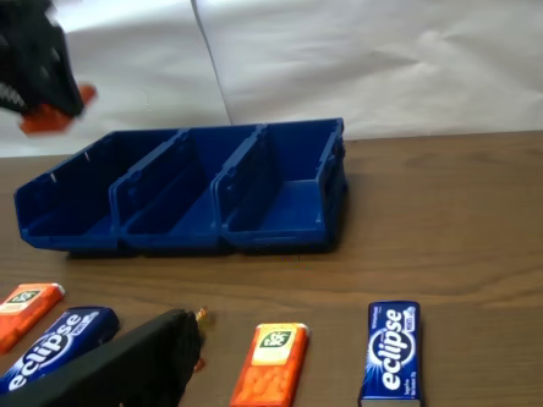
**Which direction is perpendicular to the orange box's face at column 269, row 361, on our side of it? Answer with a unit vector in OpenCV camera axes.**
(-0.24, -0.82, -0.52)

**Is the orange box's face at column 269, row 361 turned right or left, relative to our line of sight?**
left

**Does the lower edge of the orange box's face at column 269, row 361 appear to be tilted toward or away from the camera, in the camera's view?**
toward

